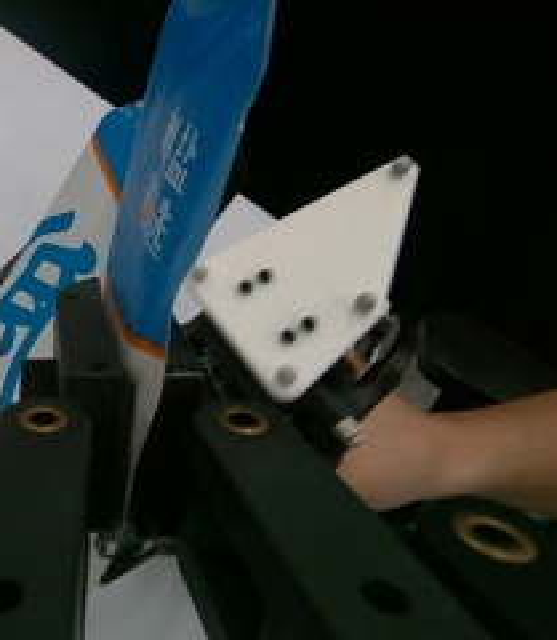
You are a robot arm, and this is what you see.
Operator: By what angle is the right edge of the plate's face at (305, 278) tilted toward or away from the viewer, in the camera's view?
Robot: away from the viewer by 8°
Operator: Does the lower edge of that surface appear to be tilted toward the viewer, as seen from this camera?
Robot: yes
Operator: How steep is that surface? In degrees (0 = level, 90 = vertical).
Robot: 35°
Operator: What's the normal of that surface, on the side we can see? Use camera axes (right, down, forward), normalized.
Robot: (0.09, -0.47, -0.88)
